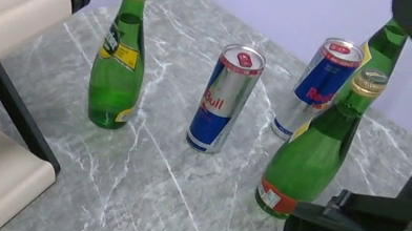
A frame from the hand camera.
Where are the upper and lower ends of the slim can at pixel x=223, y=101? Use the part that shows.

x=248, y=46 and x=199, y=151

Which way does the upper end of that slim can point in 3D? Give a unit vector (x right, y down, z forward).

[0.31, -0.77, -0.55]

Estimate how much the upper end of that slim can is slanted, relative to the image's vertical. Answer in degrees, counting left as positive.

-25

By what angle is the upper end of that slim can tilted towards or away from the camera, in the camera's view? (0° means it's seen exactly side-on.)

towards by 32°

